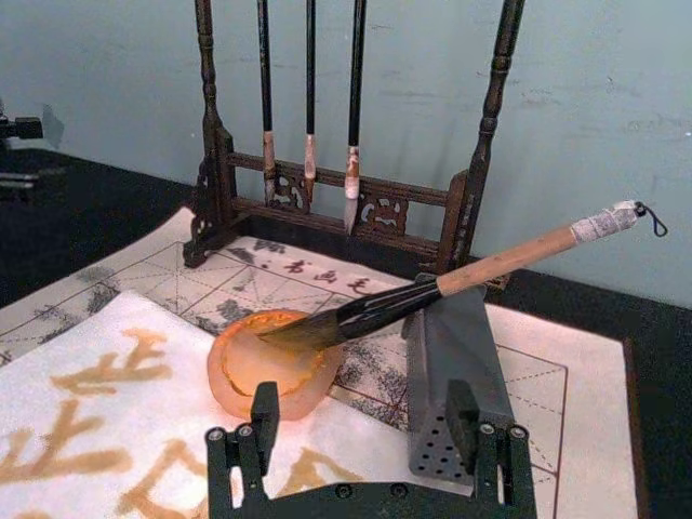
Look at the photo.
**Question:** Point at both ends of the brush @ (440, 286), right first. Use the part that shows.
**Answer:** (645, 208) and (265, 353)

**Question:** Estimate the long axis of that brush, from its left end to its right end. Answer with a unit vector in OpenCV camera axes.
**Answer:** [0.86, -0.38, -0.35]

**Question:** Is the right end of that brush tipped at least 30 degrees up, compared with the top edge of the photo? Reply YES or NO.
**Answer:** NO

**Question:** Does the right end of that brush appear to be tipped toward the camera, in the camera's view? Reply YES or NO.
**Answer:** YES

